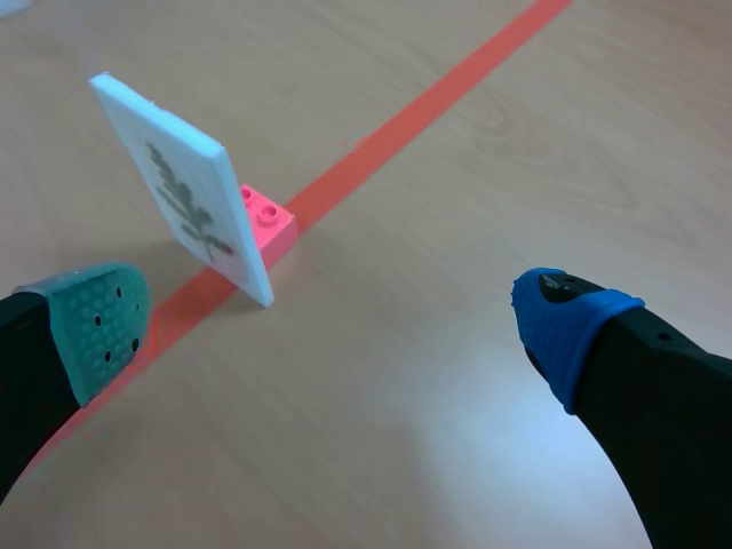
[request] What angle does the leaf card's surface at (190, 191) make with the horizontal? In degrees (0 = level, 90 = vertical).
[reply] 89°
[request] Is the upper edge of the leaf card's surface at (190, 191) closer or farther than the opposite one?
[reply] closer
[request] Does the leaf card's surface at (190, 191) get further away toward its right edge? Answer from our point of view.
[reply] no
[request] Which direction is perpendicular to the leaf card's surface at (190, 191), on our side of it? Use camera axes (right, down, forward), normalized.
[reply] (-0.58, 0.70, -0.42)
